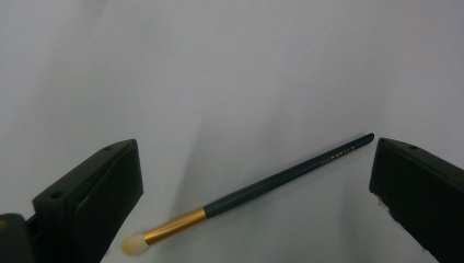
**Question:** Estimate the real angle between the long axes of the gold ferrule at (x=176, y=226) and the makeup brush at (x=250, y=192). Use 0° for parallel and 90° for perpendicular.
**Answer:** 5°.

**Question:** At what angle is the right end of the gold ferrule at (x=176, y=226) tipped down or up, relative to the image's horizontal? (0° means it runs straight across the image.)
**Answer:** Up by 25°.

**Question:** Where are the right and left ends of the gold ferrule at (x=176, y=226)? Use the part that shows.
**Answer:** (x=204, y=212) and (x=145, y=240)

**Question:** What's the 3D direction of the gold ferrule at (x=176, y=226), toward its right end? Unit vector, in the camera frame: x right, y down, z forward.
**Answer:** x=0.90, y=-0.43, z=0.00

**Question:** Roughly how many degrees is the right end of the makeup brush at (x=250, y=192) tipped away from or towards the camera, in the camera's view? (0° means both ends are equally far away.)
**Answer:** Away by 4°.

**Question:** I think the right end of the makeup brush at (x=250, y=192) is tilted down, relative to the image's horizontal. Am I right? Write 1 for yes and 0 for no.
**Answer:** 0

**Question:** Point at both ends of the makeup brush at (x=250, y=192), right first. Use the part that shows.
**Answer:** (x=374, y=136) and (x=122, y=250)

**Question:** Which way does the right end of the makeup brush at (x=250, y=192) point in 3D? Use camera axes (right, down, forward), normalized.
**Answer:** x=0.92, y=-0.39, z=0.08

